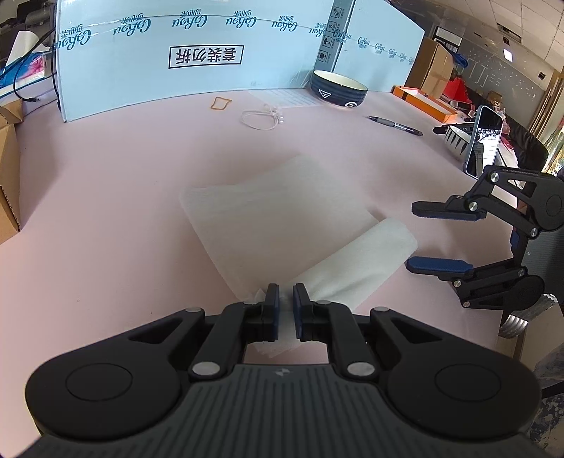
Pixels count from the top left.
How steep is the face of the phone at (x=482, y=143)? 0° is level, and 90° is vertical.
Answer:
67 degrees
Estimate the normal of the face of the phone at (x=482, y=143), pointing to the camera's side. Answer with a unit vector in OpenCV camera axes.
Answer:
x=-0.02, y=0.38, z=-0.92
